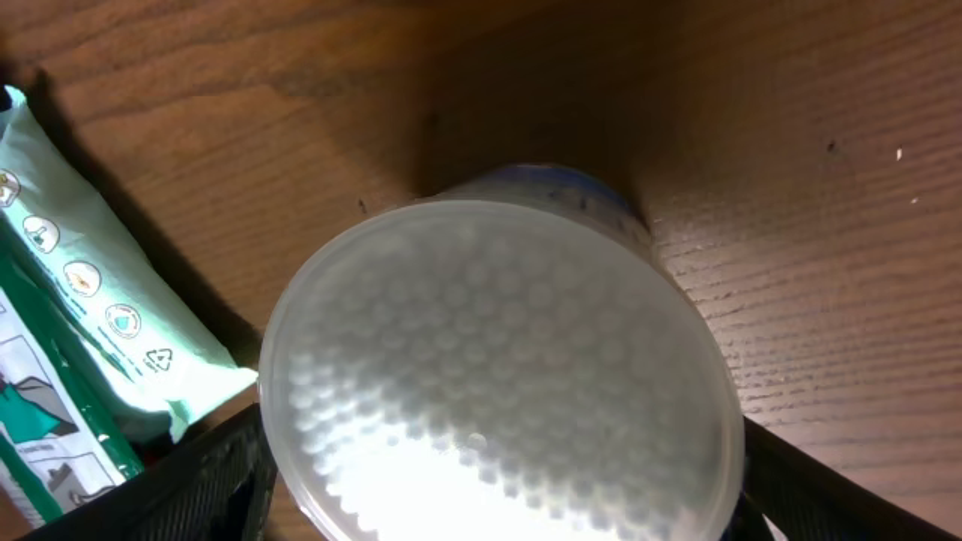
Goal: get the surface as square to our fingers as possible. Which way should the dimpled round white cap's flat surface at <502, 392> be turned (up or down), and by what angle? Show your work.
Normal (right, down, forward): (-0.16, 0.14, -0.98)
Fingers: (0.00, -0.42, 0.91)
Result: turn it down by 16°
